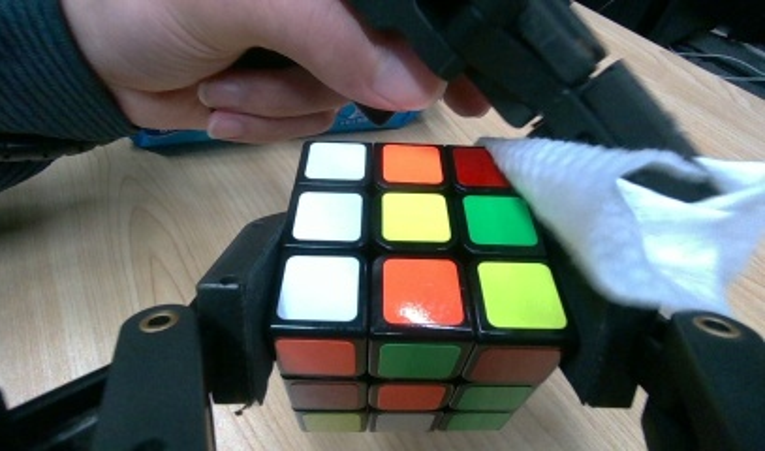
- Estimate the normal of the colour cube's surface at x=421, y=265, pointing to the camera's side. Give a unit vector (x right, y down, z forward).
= [0.05, -0.60, -0.80]
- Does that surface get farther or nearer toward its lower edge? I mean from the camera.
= nearer
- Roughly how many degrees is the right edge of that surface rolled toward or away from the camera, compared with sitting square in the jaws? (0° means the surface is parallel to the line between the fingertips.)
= 0 deg
